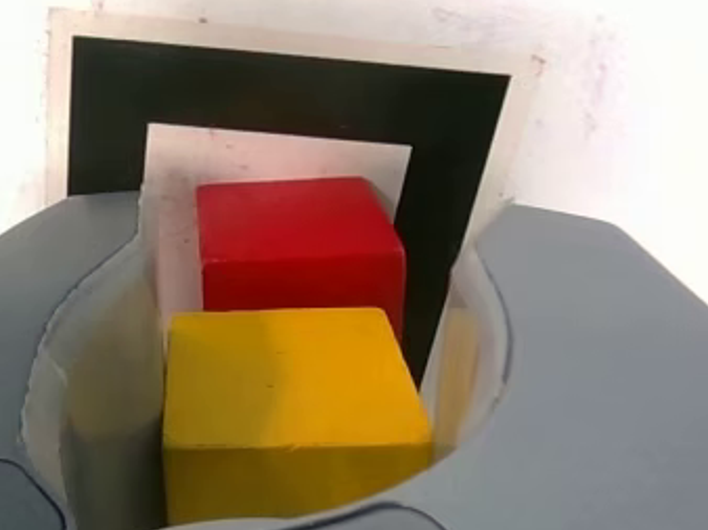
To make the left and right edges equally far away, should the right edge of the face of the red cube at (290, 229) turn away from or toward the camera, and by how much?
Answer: turn it 1 degree toward the camera
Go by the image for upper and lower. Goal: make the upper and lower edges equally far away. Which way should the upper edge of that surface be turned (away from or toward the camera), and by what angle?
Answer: turn it 63 degrees toward the camera
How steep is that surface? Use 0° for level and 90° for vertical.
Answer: 88 degrees
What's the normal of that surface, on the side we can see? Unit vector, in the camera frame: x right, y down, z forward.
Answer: [0.05, -0.87, -0.49]
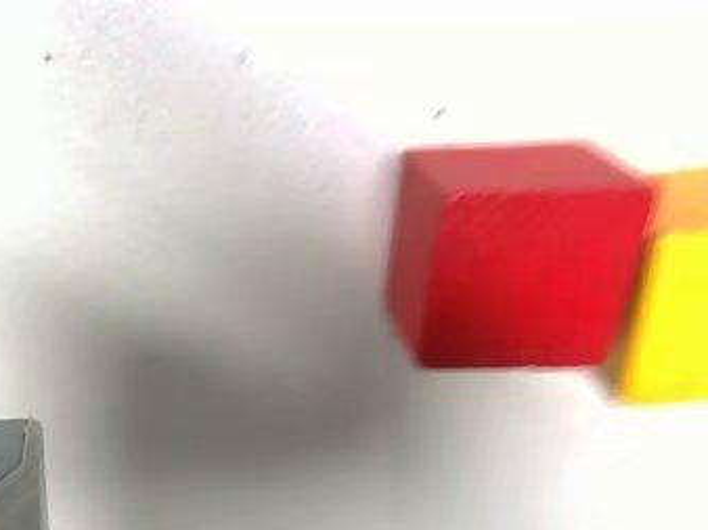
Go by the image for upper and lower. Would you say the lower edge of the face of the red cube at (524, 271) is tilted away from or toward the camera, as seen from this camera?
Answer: away
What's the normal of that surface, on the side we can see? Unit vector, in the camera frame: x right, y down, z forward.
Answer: [0.16, 0.34, -0.93]
